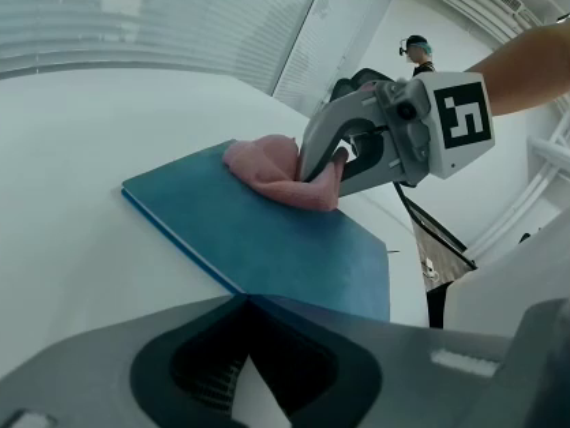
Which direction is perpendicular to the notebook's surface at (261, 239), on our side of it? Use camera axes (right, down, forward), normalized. [0.48, -0.66, -0.58]
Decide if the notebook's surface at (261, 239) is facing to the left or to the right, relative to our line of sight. Right.
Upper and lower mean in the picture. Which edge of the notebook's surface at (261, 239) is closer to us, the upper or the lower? The lower edge.
